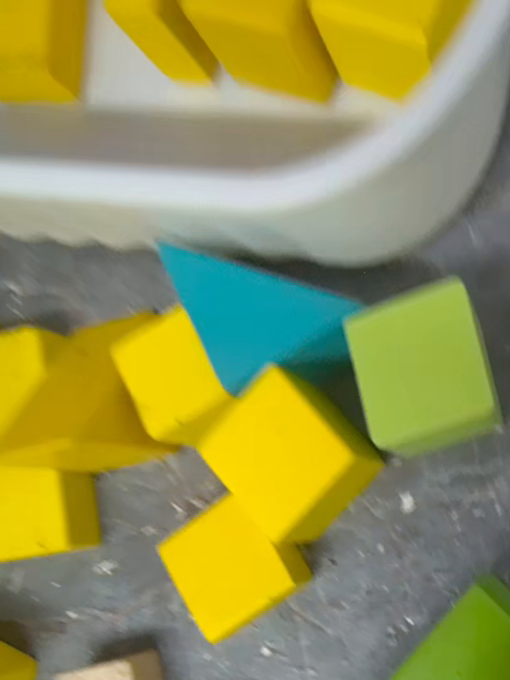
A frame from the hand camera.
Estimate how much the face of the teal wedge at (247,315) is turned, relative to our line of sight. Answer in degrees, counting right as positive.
-27

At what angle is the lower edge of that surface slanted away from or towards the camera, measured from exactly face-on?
Towards by 17°.

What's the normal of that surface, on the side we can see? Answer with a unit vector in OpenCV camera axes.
(-0.44, -0.23, -0.87)

